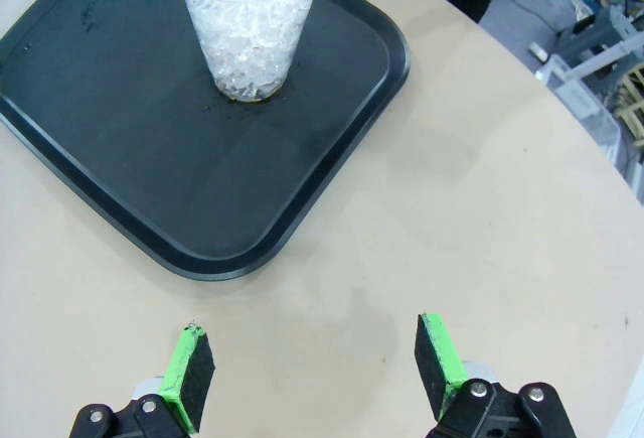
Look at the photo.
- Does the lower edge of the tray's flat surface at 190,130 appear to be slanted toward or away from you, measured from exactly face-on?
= toward
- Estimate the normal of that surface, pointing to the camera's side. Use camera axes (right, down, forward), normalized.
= [0.17, -0.14, -0.98]
